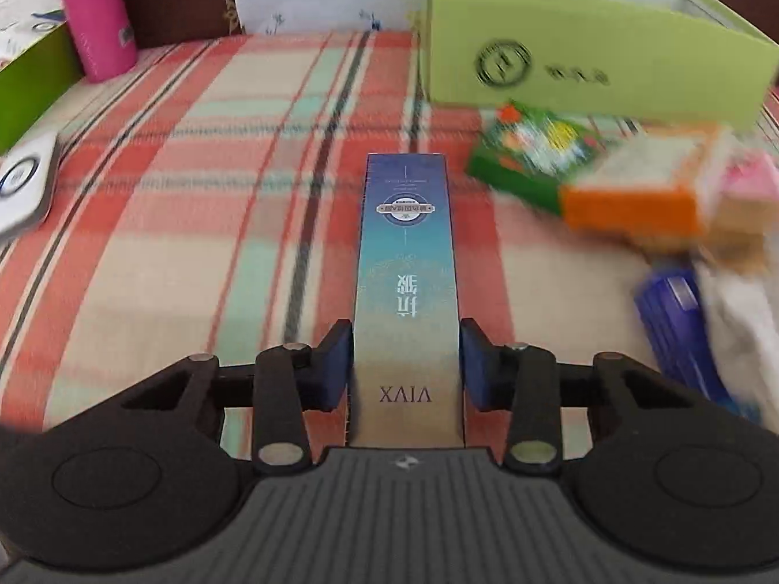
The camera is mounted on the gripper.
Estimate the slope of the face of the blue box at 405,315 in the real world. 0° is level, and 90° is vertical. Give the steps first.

Normal (right, down, forward): (-0.02, -0.54, -0.84)
Up: (0.00, -0.54, -0.84)
Result: 1°.

